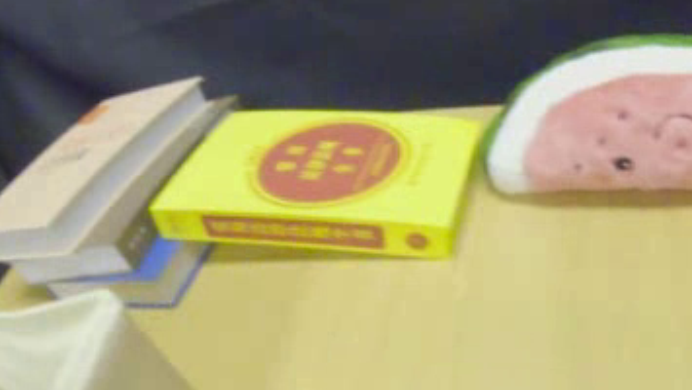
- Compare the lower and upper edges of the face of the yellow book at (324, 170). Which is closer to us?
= the lower edge
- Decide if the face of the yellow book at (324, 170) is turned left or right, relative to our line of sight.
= left
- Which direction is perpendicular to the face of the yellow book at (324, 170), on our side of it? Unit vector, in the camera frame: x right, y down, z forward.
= [-0.12, -0.78, -0.62]
